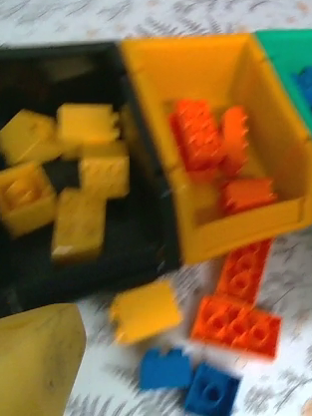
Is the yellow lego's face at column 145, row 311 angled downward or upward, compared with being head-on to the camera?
Up
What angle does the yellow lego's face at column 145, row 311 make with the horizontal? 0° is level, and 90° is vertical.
1°
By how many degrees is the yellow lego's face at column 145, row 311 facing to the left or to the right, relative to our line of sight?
Right by 2°
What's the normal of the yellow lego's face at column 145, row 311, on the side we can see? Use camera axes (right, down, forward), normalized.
x=0.06, y=-0.40, z=-0.91
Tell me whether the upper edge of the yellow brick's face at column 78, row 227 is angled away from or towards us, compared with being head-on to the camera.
Away
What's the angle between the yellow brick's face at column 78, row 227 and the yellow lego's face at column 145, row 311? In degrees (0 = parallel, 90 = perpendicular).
1°
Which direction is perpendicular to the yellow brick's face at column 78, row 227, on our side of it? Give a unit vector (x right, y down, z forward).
x=0.07, y=-0.39, z=-0.92
